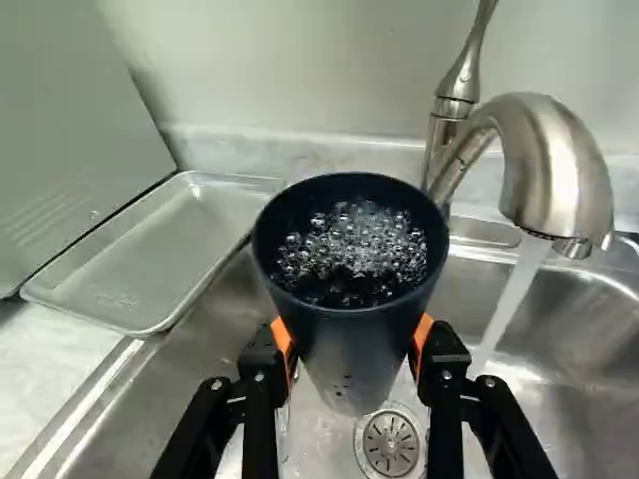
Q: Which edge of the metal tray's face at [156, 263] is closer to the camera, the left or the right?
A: the right edge
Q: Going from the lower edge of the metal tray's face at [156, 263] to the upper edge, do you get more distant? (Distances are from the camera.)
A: yes
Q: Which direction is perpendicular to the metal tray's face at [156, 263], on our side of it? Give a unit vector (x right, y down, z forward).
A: x=-0.12, y=-0.77, z=-0.62
